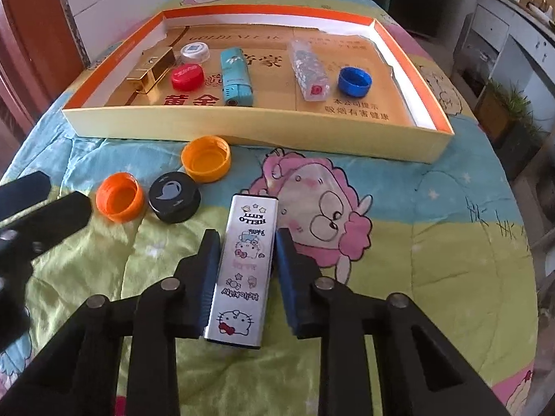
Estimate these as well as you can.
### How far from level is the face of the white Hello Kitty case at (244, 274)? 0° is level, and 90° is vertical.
4°

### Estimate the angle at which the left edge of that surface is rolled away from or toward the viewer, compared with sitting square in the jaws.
away by 2°

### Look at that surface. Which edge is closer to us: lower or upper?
lower

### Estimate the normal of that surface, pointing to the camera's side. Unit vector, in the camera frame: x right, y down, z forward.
x=0.07, y=-0.41, z=-0.91

